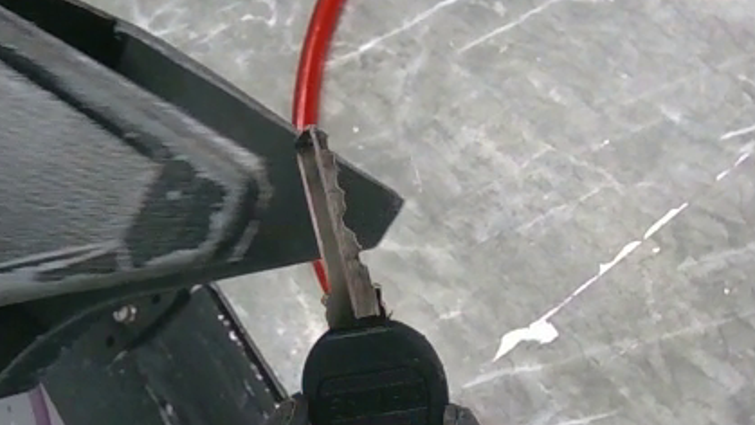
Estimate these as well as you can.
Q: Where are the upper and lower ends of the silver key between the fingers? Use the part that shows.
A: [305, 127] and [360, 323]
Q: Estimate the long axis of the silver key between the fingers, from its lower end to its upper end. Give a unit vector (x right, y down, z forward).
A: x=-0.27, y=-0.94, z=0.23
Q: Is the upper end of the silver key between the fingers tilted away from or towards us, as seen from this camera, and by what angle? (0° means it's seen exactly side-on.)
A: Away by 13°.
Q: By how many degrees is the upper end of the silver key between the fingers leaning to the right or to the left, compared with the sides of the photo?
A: Left by 16°.
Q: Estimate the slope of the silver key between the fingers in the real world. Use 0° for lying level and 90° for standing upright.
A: 9°.
